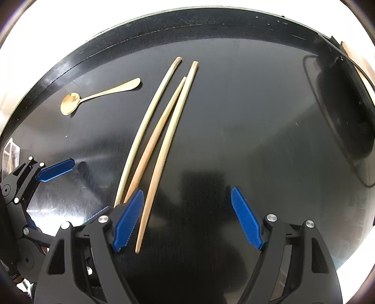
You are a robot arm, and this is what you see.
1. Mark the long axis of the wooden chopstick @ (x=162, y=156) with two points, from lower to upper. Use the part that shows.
(x=136, y=252) and (x=196, y=61)
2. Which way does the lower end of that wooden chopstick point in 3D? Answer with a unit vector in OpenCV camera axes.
(-0.27, 0.94, -0.20)
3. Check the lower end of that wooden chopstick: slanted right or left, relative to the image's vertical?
left
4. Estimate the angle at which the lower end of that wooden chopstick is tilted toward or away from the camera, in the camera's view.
12 degrees toward
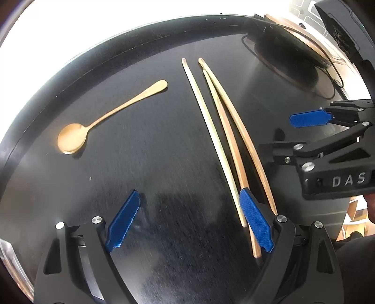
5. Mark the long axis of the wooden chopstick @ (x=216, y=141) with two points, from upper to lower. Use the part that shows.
(x=181, y=58) and (x=244, y=227)
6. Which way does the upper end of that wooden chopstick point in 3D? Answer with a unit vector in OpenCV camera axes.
(-0.26, -0.90, 0.35)
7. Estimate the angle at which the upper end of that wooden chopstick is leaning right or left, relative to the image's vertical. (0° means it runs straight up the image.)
20 degrees left
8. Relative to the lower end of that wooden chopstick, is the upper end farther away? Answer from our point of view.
yes
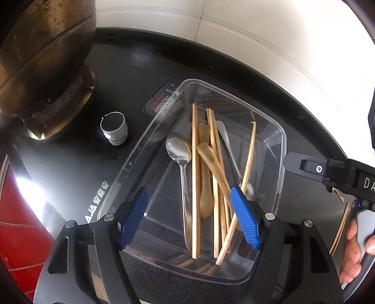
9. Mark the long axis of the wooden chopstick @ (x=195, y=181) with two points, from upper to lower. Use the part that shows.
(x=194, y=103) and (x=196, y=258)
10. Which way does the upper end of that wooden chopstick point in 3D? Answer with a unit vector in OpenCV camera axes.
(0.00, -0.93, 0.37)
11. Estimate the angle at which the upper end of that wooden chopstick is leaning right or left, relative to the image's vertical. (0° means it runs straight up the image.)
1 degree left
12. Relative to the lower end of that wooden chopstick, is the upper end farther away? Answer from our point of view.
yes
